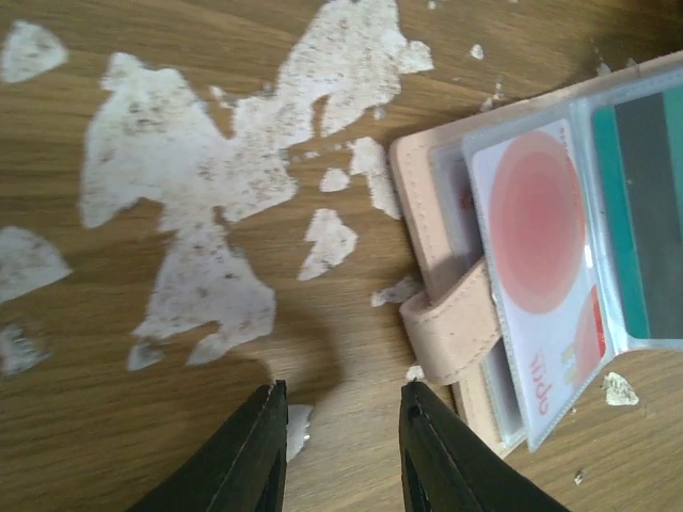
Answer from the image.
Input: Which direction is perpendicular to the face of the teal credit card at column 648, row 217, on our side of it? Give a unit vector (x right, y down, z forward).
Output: x=-0.66, y=0.38, z=-0.65
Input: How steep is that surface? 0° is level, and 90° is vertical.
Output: 75°.
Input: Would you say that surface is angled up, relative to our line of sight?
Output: No.
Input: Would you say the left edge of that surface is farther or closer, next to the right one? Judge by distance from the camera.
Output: Farther.
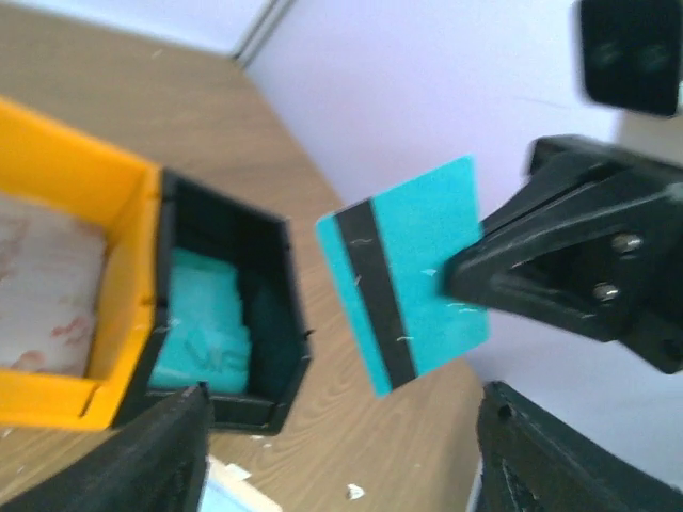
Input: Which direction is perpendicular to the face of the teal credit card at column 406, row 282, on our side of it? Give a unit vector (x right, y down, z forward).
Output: x=0.34, y=0.43, z=-0.84
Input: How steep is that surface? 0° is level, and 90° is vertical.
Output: 66°.
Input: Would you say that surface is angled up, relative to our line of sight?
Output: No.
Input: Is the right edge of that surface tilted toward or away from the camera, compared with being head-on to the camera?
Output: Away from the camera.
